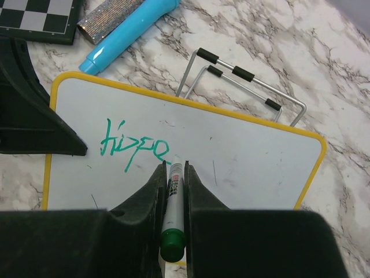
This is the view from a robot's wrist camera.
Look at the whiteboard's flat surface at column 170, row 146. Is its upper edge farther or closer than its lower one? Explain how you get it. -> Normal (right, down, forward): x=0.08, y=0.28, z=-0.96
Result: Closer
